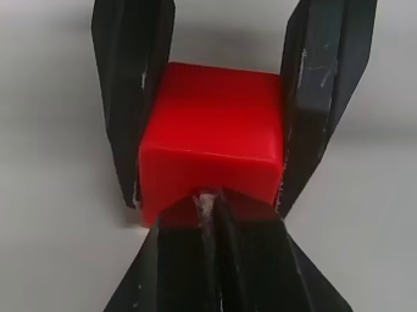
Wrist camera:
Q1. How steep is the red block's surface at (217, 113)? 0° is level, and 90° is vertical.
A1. 5°

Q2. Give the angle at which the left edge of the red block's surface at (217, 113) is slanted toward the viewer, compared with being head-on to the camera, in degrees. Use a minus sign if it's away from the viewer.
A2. 6

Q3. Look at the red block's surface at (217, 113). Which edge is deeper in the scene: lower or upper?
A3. upper

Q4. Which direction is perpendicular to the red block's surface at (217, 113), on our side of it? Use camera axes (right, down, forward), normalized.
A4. [0.06, -0.68, -0.73]

